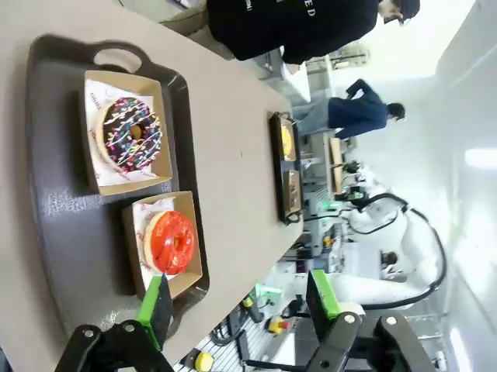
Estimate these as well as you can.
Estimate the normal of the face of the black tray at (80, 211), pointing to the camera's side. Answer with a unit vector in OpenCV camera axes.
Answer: [0.90, -0.08, -0.44]
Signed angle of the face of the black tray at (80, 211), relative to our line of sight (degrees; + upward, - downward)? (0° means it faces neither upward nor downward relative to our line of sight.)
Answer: 2
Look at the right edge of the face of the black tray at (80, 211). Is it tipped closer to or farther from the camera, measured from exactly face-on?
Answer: farther
